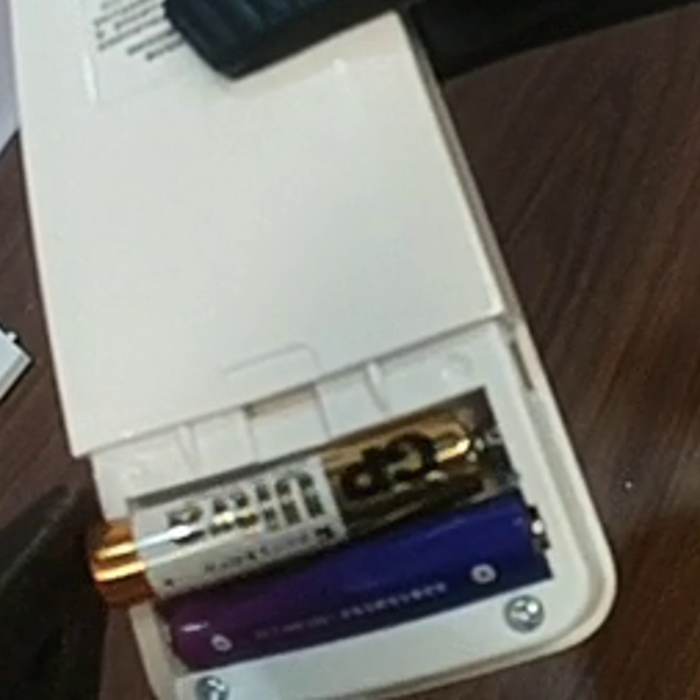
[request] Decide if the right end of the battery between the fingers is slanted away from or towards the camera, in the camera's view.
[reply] Towards
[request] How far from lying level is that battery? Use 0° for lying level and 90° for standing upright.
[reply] 2 degrees
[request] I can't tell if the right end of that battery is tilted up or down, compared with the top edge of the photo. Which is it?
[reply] Up
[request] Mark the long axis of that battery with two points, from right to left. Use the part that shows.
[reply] column 540, row 525 and column 170, row 642
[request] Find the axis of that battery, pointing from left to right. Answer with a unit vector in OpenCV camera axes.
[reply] x=0.89, y=-0.37, z=-0.26
